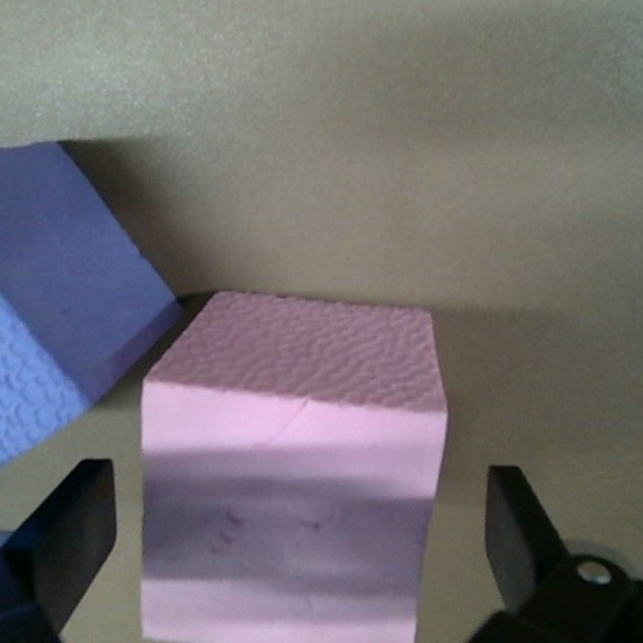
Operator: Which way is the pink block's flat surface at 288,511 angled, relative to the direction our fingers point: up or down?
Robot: Down
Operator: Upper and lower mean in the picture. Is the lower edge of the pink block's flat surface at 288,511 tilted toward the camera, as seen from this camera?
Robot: No
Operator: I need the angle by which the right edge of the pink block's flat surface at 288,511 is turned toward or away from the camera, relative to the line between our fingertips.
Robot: 5 deg toward
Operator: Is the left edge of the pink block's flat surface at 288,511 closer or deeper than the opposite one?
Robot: Deeper
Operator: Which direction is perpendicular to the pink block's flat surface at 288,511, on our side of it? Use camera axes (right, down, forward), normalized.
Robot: [-0.11, 0.35, -0.93]
